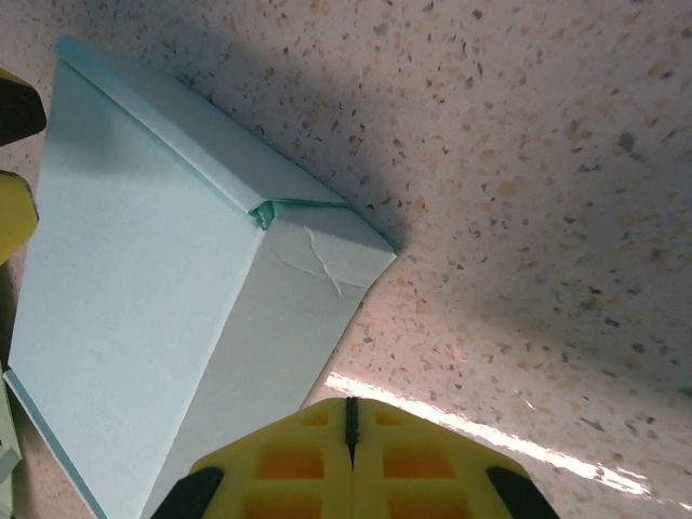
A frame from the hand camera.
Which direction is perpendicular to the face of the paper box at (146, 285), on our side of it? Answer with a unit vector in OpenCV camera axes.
x=-0.53, y=0.12, z=-0.84
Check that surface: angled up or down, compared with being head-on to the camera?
Down.
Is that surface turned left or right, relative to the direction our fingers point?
Left.
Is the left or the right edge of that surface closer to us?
Right.
